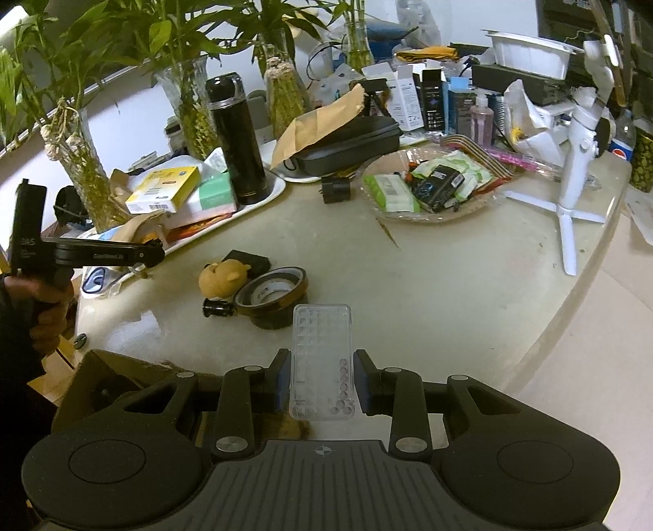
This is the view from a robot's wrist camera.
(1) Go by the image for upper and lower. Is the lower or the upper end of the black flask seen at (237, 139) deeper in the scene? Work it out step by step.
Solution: Ends: lower (255, 203); upper (222, 75)
Axis, upper to lower (right, down, forward): (0.12, 0.75, 0.65)
Result: lower
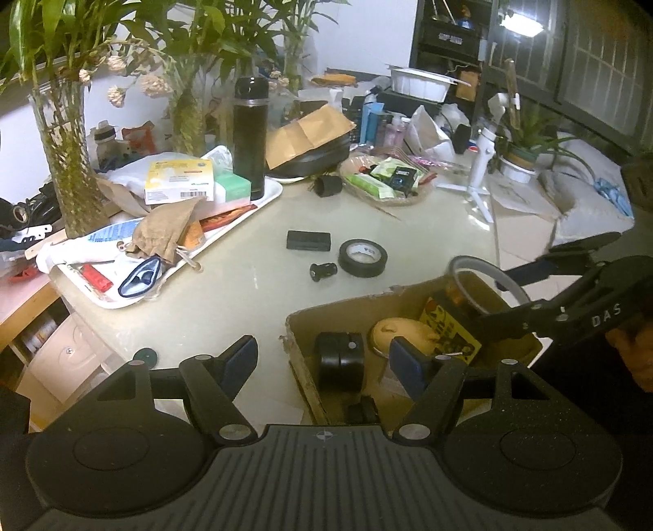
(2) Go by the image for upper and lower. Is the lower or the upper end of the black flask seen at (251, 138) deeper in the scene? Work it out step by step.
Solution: Ends: lower (254, 199); upper (250, 77)
Axis, upper to lower (right, down, forward): (-0.06, 0.79, 0.61)
Result: lower
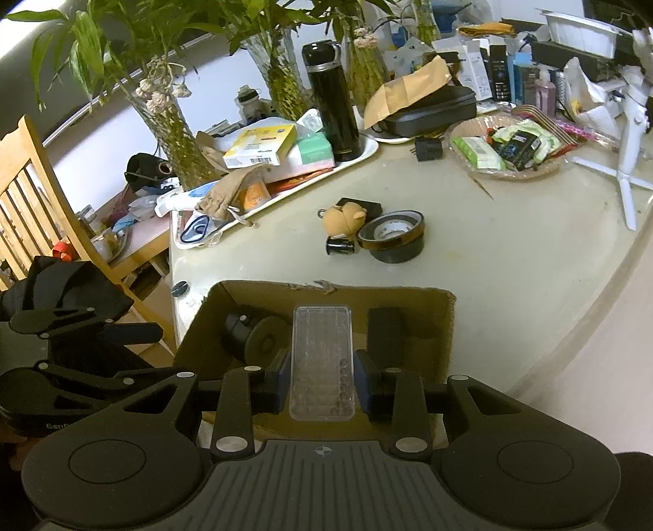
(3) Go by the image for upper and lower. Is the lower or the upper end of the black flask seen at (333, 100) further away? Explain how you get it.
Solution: Ends: upper (316, 41); lower (349, 160)
Axis, lower to upper (right, down, forward): (-0.25, -0.69, -0.68)
Result: lower
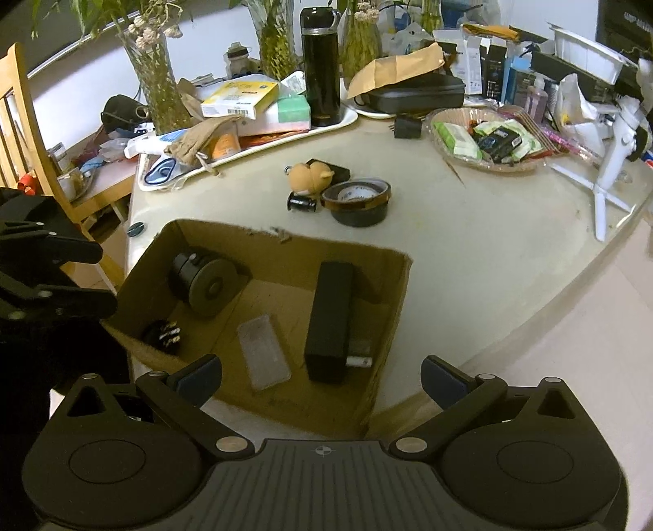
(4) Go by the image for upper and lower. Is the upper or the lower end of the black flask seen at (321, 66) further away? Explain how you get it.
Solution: Ends: upper (316, 7); lower (326, 126)
Axis, lower to upper (right, down, forward): (-0.06, -0.66, -0.75)
Result: lower
